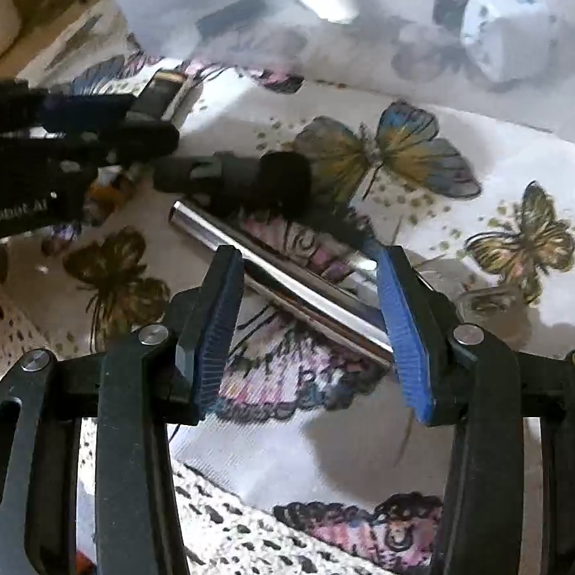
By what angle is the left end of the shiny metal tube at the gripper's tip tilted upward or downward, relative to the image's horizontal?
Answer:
35° up
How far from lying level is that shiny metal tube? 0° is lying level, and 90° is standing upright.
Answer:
2°
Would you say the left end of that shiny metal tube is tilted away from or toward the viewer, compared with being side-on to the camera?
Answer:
Away
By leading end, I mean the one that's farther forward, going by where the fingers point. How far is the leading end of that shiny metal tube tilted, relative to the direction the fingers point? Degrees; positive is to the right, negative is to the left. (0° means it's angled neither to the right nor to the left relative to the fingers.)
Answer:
-56
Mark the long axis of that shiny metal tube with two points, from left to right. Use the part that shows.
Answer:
column 176, row 200 and column 397, row 356
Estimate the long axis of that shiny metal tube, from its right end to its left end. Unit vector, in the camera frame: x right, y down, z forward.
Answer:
(-0.77, -0.55, 0.32)
